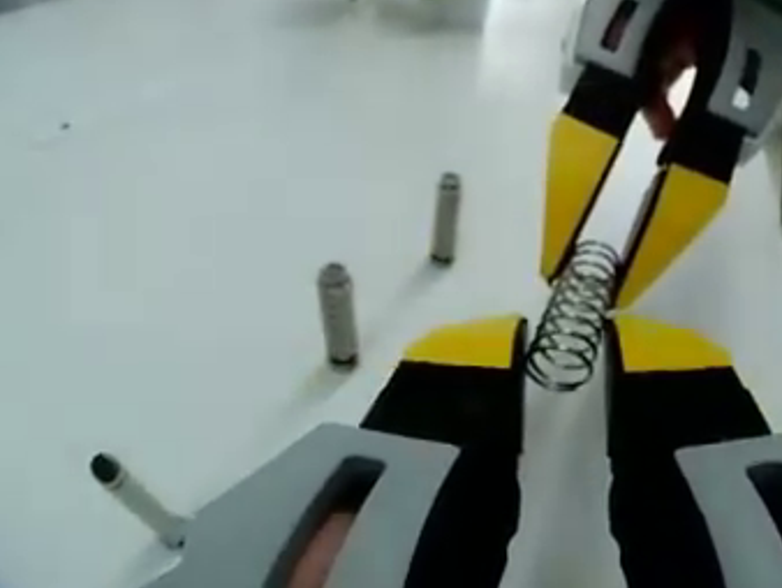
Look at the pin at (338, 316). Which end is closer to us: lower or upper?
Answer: Upper.
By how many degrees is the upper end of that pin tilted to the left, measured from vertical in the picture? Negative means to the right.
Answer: 6
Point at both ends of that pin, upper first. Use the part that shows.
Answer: (333, 265) and (344, 367)
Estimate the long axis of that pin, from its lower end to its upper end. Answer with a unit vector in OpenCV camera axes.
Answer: (0.02, -0.73, -0.68)
